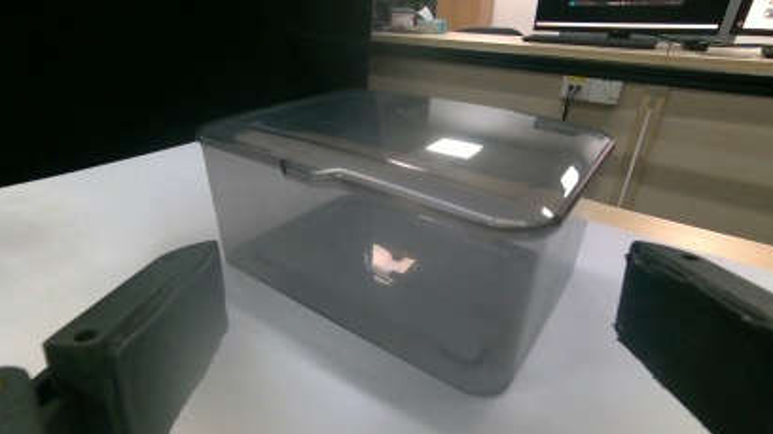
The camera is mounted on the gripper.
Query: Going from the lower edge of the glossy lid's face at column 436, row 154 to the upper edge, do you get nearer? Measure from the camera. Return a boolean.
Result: False
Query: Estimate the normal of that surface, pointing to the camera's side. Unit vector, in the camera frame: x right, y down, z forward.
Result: [0.02, -0.88, -0.47]
